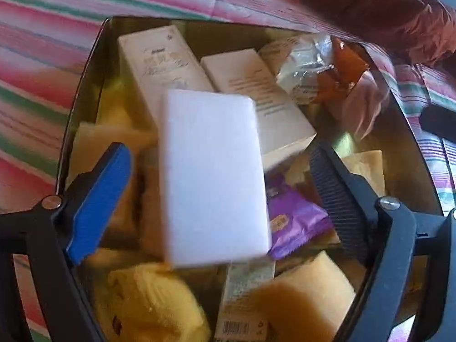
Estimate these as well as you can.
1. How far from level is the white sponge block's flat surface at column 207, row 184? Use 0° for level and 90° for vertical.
8°
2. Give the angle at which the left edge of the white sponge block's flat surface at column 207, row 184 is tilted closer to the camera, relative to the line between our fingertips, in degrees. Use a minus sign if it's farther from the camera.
13
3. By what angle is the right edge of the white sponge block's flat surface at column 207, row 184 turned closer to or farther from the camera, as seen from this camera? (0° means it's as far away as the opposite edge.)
farther by 12°
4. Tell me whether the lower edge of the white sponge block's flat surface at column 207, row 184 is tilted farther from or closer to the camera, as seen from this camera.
closer
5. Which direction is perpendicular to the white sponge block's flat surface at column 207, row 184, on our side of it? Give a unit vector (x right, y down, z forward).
(0.26, -0.23, -0.94)
